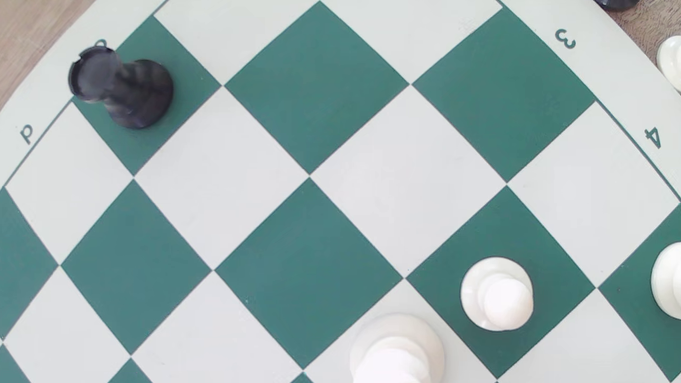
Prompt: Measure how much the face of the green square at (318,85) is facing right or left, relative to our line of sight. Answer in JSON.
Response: {"direction": "left", "degrees": 10}

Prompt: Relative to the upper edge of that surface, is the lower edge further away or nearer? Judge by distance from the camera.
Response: nearer

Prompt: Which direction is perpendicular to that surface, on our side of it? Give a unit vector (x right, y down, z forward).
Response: [-0.13, -0.08, -0.99]

